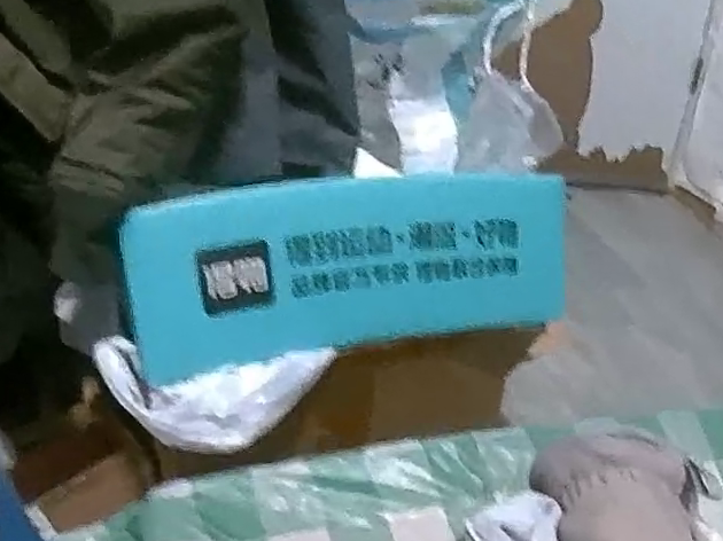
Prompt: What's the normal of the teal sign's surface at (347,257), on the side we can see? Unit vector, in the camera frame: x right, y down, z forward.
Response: (0.34, 0.14, -0.93)

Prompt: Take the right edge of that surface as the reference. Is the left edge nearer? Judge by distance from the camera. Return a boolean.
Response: true

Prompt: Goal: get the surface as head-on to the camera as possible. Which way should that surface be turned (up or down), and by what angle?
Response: turn it 7 deg up

